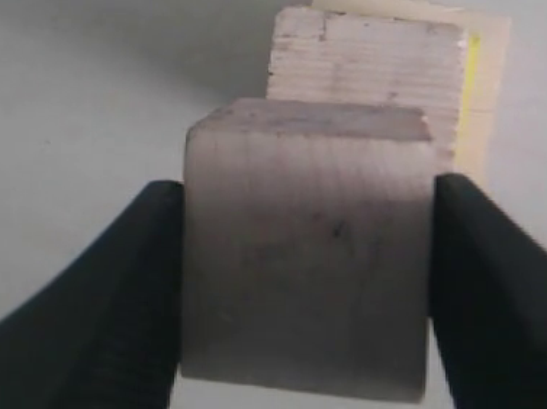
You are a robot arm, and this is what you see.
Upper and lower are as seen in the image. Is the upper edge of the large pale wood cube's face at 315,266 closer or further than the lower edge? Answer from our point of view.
Closer
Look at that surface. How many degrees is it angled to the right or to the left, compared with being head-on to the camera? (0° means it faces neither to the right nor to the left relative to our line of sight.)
Left by 4 degrees
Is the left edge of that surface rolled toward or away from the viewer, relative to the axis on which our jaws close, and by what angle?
Away by 6 degrees
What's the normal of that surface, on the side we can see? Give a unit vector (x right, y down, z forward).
(-0.12, 0.23, -0.97)
